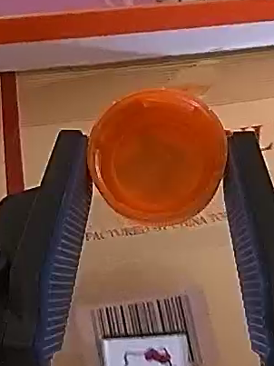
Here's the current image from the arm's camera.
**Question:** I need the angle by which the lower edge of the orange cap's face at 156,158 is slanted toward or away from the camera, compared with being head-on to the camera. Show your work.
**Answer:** Normal (right, down, forward): x=0.08, y=-0.04, z=-1.00
Result: Toward the camera by 5°.

